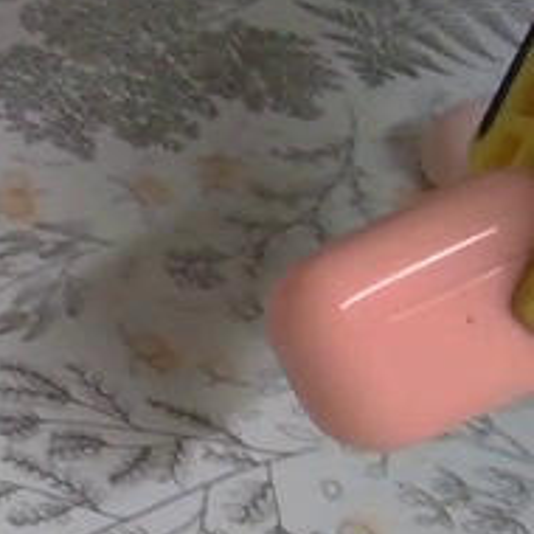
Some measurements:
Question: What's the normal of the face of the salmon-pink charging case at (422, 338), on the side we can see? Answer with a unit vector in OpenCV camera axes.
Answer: [0.42, 0.10, -0.90]

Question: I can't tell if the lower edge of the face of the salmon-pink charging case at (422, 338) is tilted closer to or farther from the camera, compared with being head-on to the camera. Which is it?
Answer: Farther.

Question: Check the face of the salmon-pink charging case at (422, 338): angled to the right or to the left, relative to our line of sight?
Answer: Right.

